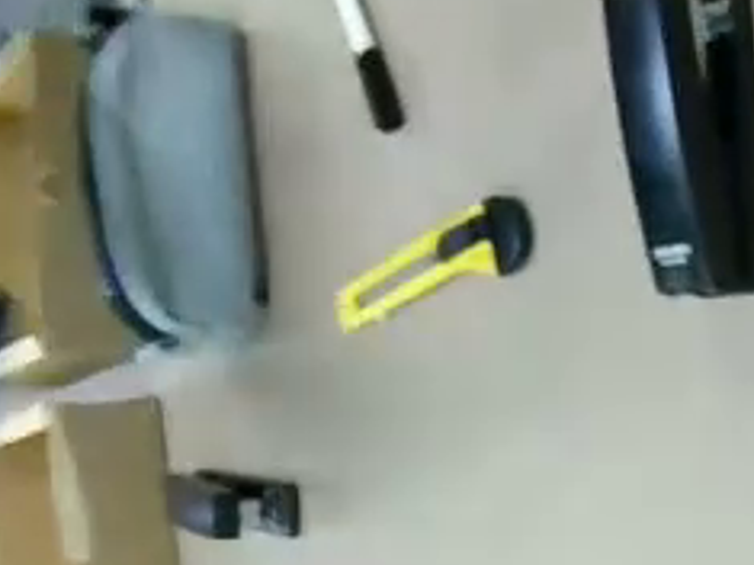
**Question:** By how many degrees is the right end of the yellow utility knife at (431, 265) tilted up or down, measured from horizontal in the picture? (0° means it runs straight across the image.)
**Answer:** Up by 26 deg.

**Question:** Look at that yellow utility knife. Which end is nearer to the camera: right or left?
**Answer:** The right end.

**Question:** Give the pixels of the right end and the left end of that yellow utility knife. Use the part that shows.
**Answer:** (529, 217) and (334, 314)

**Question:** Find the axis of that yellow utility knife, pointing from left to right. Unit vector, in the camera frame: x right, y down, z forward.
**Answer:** x=0.52, y=-0.27, z=-0.81

